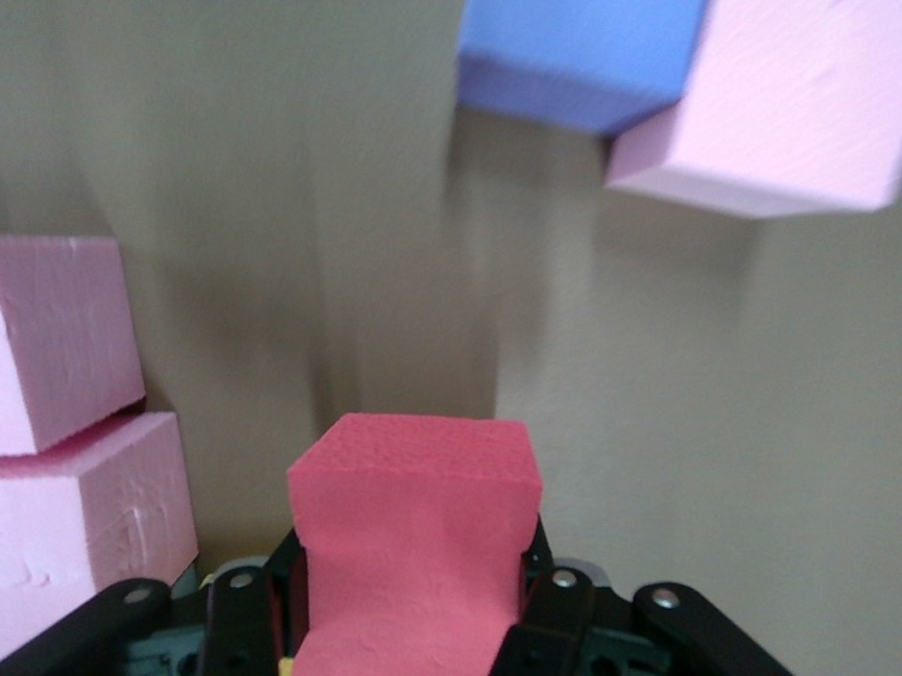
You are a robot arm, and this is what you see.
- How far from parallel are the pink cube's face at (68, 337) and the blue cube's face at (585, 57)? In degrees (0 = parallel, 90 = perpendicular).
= 90°
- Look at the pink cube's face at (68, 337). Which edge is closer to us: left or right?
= left
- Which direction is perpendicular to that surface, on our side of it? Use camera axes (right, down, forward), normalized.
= x=1.00, y=-0.07, z=-0.02
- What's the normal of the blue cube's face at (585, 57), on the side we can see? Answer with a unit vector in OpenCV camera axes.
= x=0.00, y=0.25, z=-0.97
